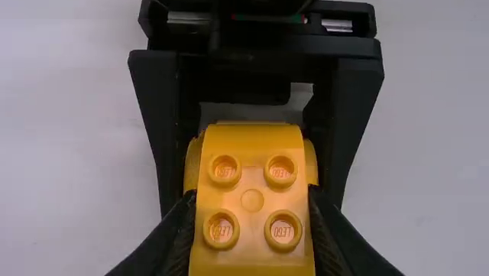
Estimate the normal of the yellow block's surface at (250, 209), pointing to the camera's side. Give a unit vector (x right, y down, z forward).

(0.00, -0.35, -0.94)

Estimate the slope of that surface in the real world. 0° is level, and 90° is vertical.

11 deg.

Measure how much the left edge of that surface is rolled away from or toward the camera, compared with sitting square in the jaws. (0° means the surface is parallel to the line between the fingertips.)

1 deg toward.

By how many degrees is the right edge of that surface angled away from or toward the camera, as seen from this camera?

1 deg away.

